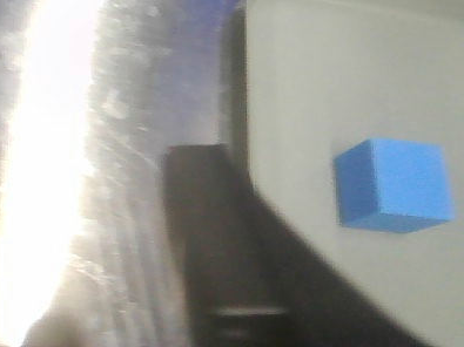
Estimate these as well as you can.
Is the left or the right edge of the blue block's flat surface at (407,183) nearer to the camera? the left edge
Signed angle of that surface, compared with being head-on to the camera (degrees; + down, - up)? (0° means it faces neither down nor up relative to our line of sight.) -16
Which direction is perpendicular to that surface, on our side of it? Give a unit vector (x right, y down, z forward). x=0.33, y=-0.23, z=-0.92
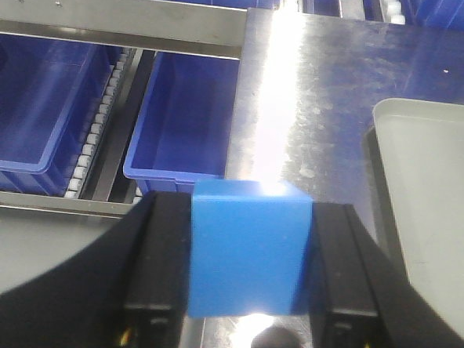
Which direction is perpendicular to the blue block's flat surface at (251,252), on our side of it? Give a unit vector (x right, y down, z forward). x=0.09, y=0.38, z=-0.92
